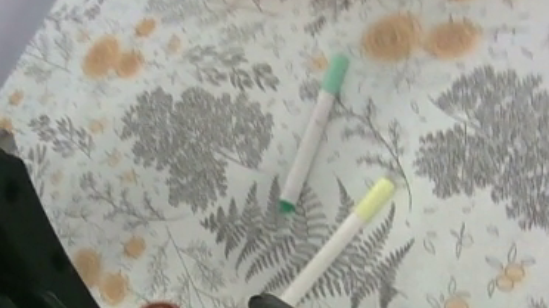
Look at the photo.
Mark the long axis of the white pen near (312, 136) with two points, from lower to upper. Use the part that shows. (283, 212) and (343, 54)
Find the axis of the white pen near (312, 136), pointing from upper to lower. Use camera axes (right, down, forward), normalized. (-0.33, 0.90, -0.28)
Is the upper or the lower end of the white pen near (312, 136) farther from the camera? the upper end
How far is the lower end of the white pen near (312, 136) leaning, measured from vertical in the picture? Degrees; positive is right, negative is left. -21
